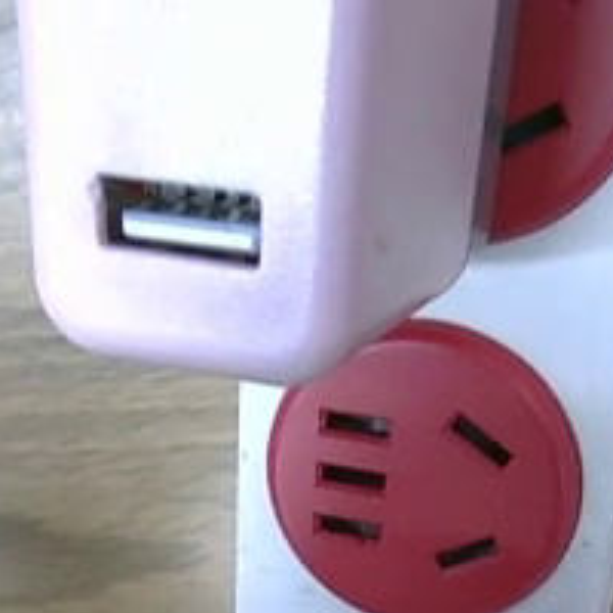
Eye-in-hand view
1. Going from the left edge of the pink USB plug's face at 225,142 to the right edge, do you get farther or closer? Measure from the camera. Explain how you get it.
Normal (right, down, forward): [-0.28, 0.25, -0.93]
Result: closer
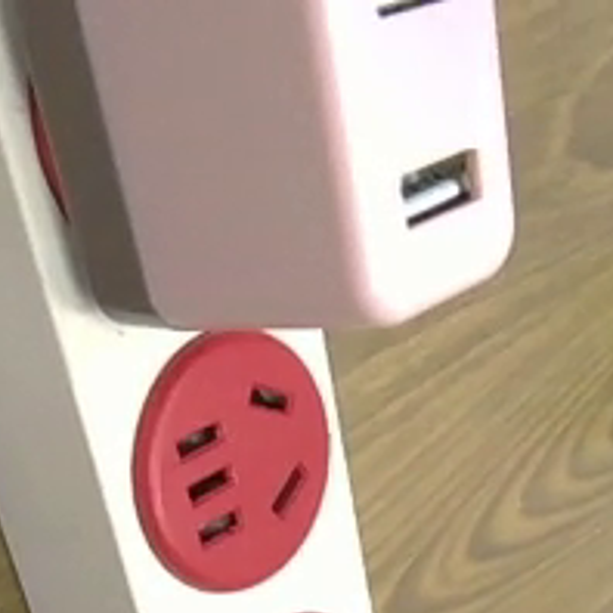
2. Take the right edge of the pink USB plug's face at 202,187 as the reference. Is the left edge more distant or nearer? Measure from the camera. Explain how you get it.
Normal (right, down, forward): [-0.64, 0.31, -0.70]
Result: more distant
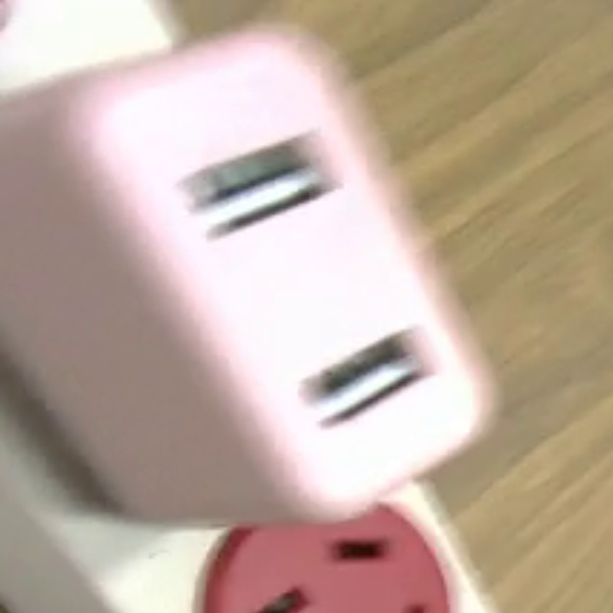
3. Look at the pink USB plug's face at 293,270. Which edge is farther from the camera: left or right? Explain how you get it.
Normal (right, down, forward): [0.52, -0.12, -0.85]
Result: right
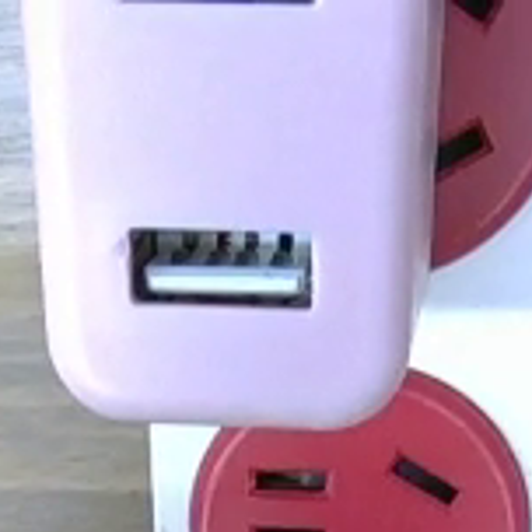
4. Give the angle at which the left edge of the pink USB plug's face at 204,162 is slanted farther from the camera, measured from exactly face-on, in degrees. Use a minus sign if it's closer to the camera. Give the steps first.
Normal (right, down, forward): [-0.06, 0.21, -0.98]
Result: 6
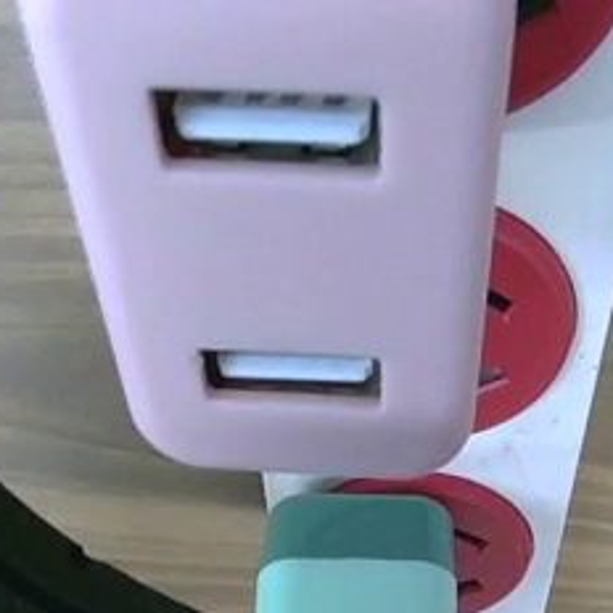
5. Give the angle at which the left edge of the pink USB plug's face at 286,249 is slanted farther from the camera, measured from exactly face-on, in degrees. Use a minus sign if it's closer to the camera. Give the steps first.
Normal (right, down, forward): [-0.07, 0.59, -0.80]
Result: 6
